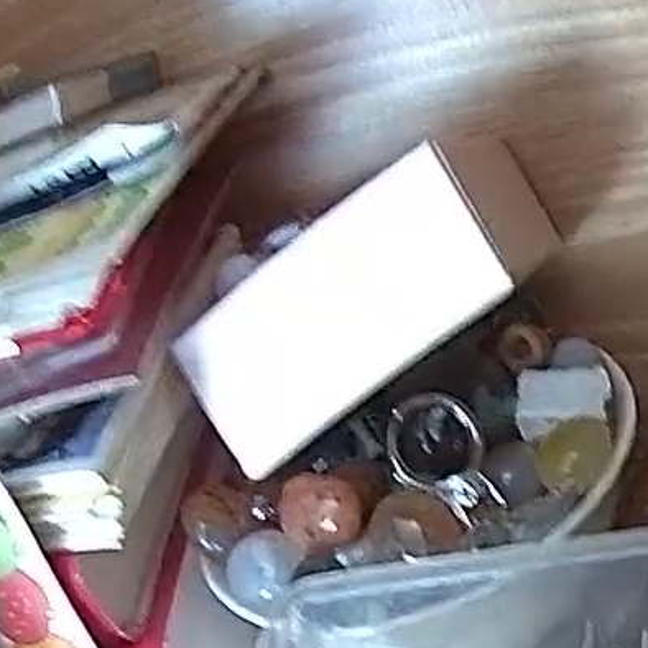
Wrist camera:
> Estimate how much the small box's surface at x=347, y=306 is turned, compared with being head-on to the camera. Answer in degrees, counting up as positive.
-15
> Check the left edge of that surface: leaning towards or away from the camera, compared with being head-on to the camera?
away from the camera
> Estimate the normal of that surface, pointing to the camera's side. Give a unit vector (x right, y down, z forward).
x=-0.29, y=0.26, z=-0.92
